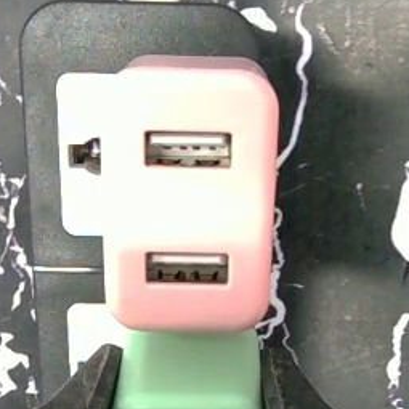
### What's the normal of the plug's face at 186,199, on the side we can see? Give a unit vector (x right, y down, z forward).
x=-0.01, y=0.23, z=-0.97

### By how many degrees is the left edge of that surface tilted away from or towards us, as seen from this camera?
Away from us by 2 degrees.

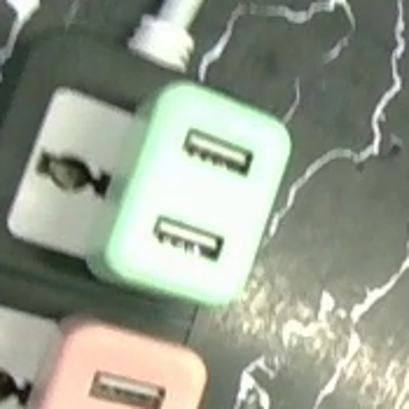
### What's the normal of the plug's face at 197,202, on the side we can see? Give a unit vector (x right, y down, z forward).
x=0.16, y=-0.06, z=-0.99

